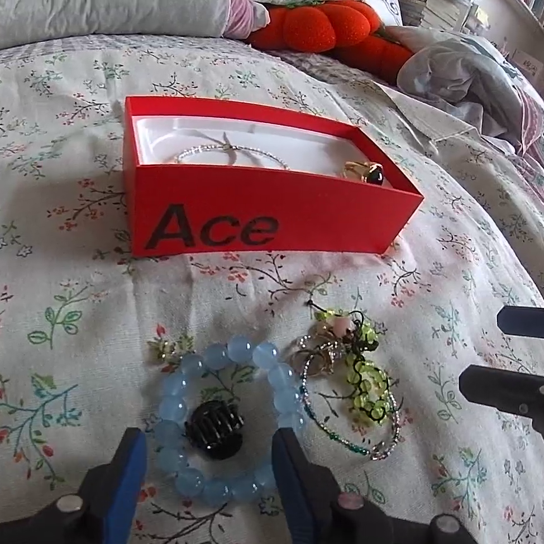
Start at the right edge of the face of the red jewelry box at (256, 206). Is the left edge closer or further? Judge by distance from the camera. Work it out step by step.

Normal (right, down, forward): [0.32, 0.76, -0.57]
Result: Closer.

